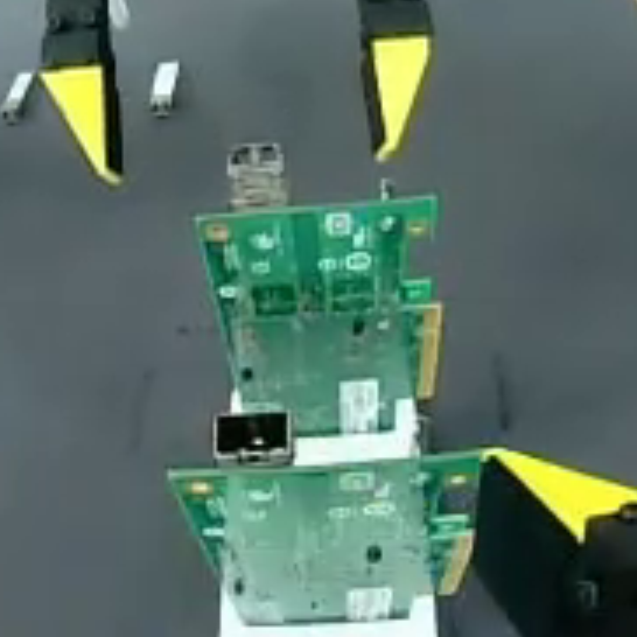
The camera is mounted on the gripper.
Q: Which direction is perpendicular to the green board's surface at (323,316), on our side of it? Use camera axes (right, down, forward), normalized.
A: x=0.05, y=0.78, z=-0.62
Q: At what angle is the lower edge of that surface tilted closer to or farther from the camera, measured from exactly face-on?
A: farther by 51°
